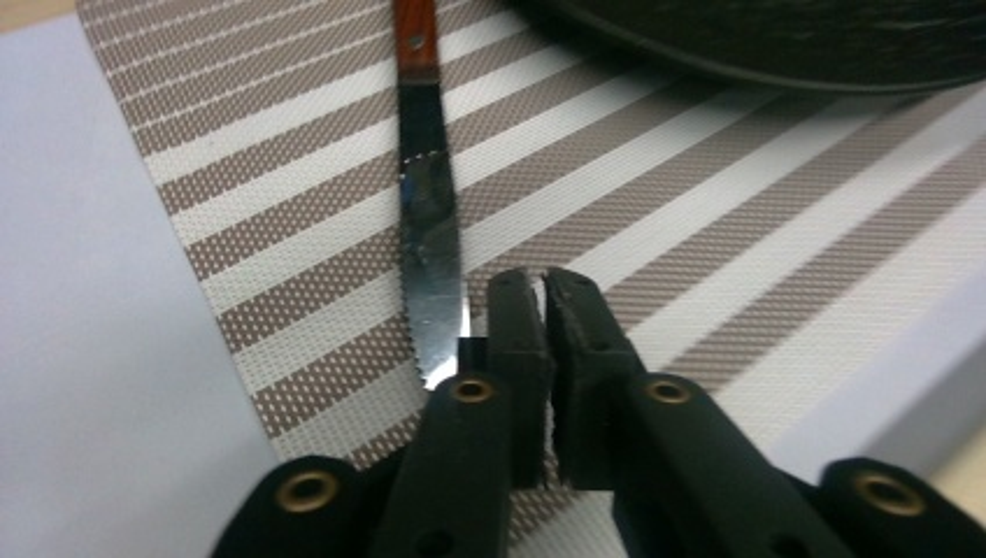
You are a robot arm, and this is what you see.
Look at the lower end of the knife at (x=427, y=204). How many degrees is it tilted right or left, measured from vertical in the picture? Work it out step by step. Ends: lower (x=442, y=388); upper (x=411, y=0)
Result: 5° right
